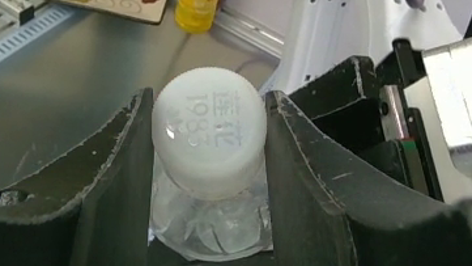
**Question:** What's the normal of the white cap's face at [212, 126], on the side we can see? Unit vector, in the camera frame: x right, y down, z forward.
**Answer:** x=0.04, y=-0.18, z=-0.98

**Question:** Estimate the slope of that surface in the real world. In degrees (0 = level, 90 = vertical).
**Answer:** 29 deg

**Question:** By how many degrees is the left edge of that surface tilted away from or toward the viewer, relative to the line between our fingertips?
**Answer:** toward by 1 deg

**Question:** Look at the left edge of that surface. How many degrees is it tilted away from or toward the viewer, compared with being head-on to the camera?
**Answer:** 0 deg

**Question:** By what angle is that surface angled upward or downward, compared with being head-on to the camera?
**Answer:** up by 11 deg

